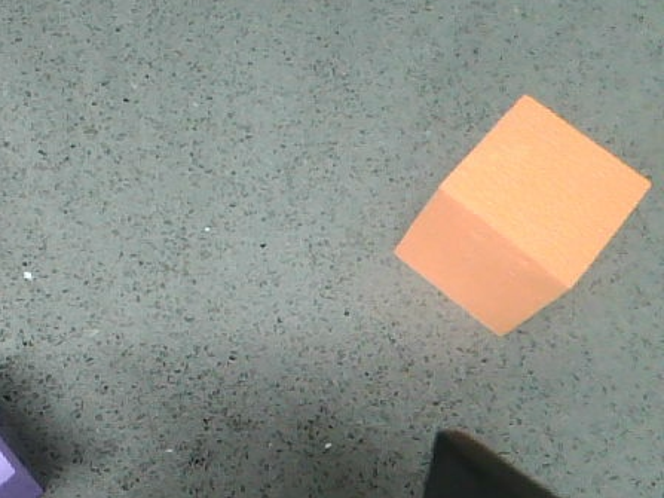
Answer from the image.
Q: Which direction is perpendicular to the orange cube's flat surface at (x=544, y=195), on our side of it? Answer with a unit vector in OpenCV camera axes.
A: [0.21, -0.41, -0.89]
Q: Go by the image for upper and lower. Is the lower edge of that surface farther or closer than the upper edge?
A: Closer.
